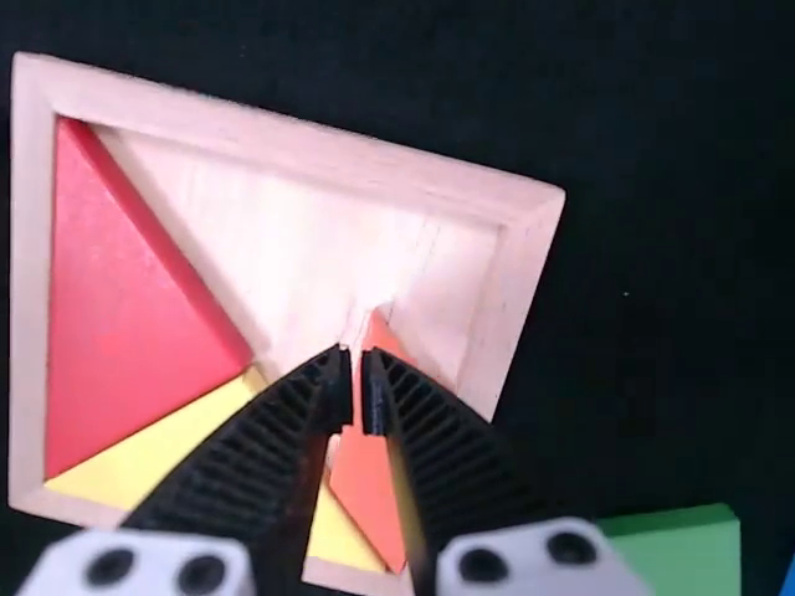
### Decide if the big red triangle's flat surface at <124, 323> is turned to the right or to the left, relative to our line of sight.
to the left

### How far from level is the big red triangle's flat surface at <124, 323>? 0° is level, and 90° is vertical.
2 degrees

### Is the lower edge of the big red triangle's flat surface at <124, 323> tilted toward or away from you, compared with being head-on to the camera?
away from me

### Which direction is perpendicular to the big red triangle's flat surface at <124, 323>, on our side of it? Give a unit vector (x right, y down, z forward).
x=-0.08, y=0.27, z=-0.96

